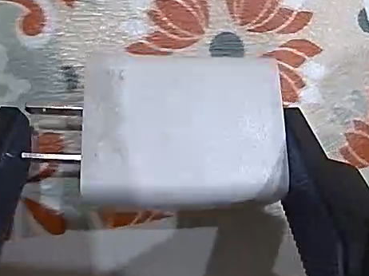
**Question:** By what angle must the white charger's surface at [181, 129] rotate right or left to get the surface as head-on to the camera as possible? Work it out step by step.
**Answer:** Normal (right, down, forward): x=0.13, y=-0.09, z=-0.99
Result: turn it left by 7°

